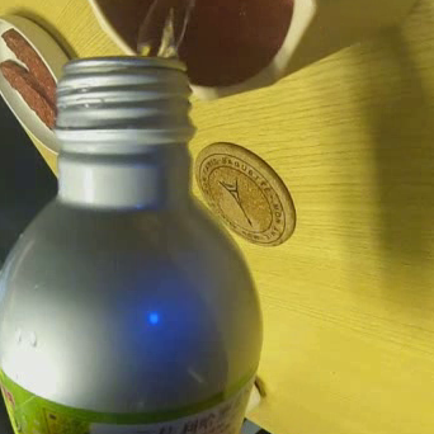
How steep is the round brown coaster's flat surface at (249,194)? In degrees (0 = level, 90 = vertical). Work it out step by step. Normal (right, down, forward): [-0.66, 0.54, -0.52]
Up: [-0.67, 0.55, -0.50]
Result: 1 degree
